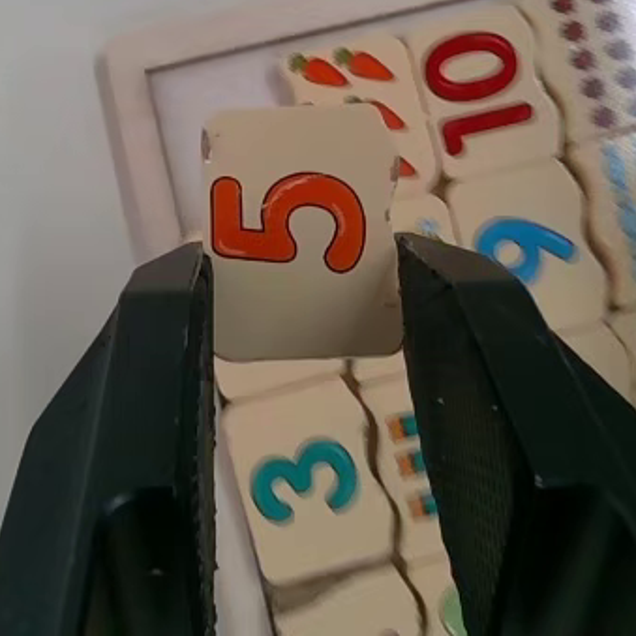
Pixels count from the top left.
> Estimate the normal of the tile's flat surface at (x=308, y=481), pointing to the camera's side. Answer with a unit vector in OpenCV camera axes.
(0.09, 0.04, -0.99)
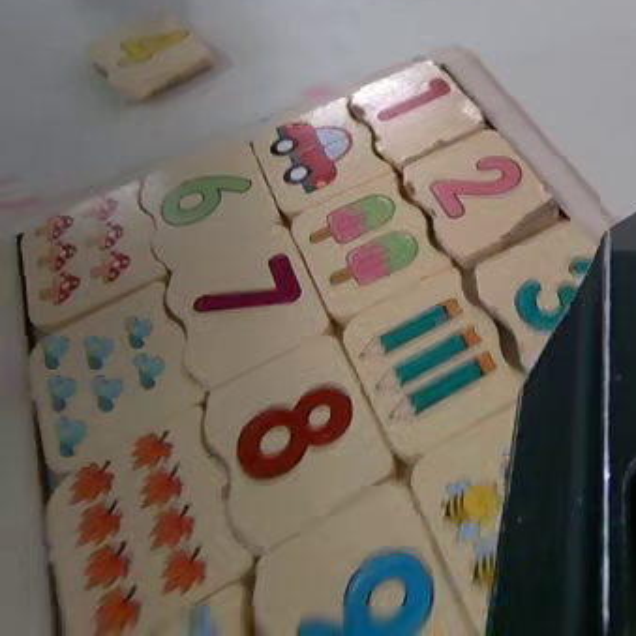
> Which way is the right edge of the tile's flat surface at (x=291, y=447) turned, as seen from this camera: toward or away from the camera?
toward
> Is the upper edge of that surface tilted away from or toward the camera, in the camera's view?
away
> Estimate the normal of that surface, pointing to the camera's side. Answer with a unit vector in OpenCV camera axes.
(-0.34, -0.54, -0.77)
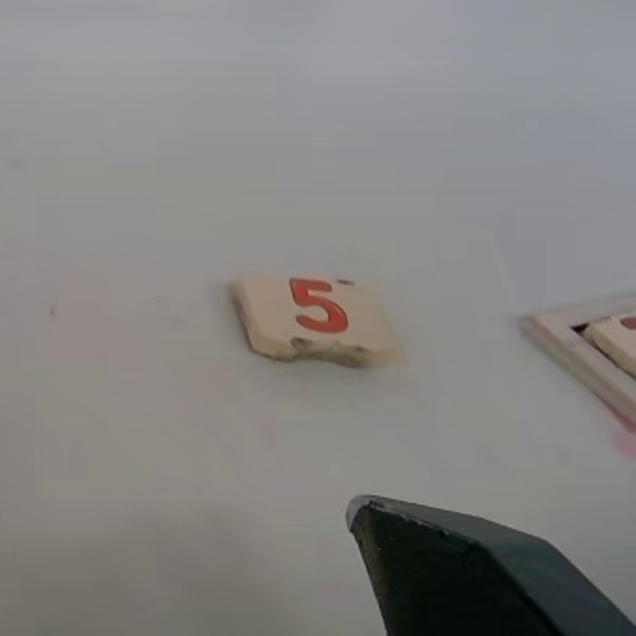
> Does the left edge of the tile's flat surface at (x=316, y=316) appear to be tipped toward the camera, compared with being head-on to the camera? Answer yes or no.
yes
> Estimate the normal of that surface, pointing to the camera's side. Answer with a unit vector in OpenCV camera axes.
(0.37, -0.76, -0.53)
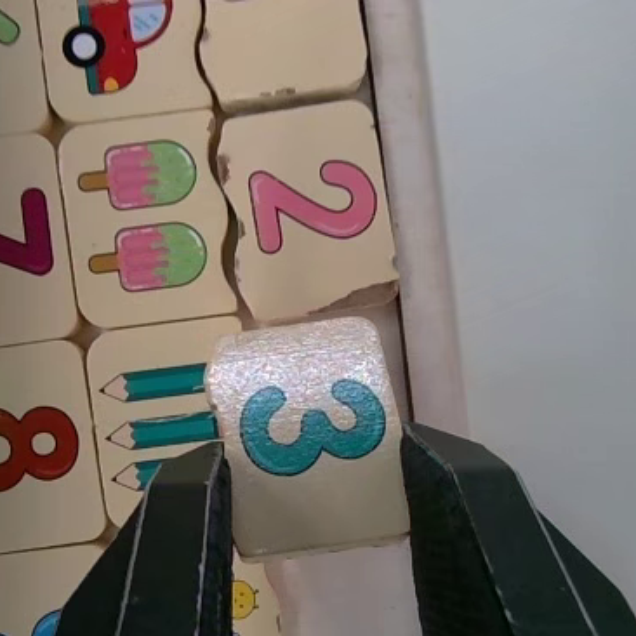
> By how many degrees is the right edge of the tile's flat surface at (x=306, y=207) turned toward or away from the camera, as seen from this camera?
away by 8 degrees
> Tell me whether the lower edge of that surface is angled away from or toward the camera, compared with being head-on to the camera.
toward
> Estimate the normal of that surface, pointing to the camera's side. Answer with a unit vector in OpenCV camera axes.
(0.15, -0.10, -0.98)
